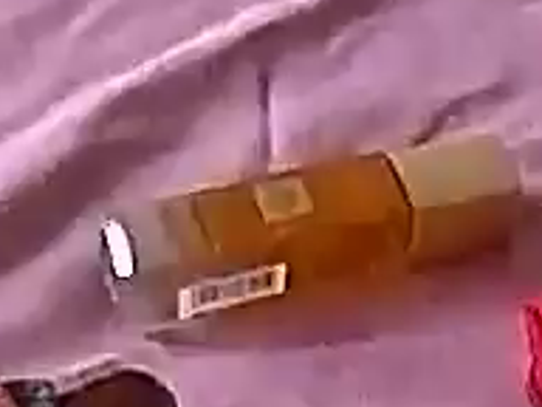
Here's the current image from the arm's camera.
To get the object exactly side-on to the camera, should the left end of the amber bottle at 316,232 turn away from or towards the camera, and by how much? Turn it away from the camera by 15 deg
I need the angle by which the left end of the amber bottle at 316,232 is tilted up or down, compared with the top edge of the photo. Down by 13 deg
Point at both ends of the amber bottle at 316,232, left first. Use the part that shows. 109,283 and 526,188
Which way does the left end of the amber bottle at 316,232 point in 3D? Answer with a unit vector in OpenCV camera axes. (-0.95, 0.21, -0.23)
